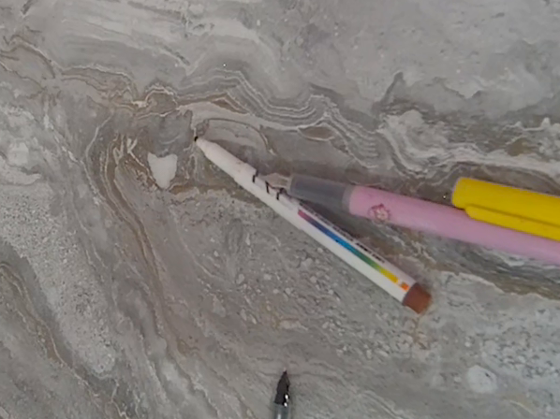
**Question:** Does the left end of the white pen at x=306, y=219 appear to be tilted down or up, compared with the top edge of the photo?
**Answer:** Up.

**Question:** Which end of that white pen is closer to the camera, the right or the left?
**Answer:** The right end.

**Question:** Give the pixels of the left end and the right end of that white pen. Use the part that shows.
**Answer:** x=195, y=140 and x=428, y=306

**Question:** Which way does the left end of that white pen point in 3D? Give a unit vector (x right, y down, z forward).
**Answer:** x=-0.75, y=-0.51, z=0.42

